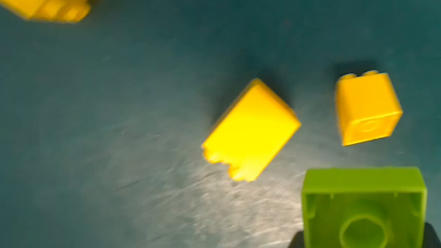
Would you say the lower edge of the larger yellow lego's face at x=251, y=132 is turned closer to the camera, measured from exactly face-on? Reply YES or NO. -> NO
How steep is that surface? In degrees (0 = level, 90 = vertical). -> 4 degrees.
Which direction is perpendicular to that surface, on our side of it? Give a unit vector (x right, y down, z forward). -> x=-0.05, y=0.24, z=-0.97
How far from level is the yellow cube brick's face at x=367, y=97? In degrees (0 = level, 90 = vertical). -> 39 degrees.
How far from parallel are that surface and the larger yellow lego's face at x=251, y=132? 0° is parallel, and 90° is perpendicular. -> 36 degrees.
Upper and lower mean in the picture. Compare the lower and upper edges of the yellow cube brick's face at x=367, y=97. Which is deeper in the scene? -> Upper.
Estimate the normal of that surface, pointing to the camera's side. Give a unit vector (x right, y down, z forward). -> x=-0.14, y=-0.37, z=-0.92
